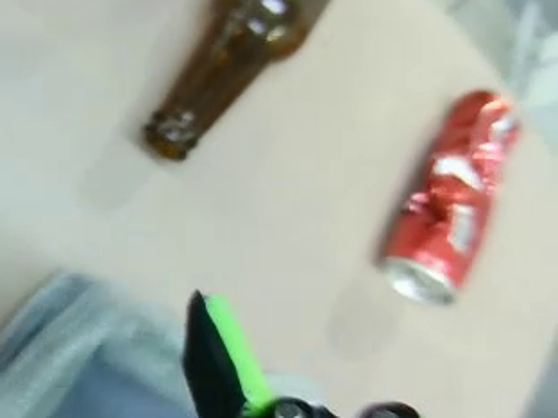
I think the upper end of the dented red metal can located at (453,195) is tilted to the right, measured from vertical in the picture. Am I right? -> Yes.
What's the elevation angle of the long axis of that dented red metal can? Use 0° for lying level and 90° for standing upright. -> 2 deg.
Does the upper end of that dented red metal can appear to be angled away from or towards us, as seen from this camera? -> Away from us.
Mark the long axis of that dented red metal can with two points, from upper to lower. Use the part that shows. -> (492,91) and (407,296)
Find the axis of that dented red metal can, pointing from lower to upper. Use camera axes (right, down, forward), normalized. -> (0.48, -0.83, 0.29)
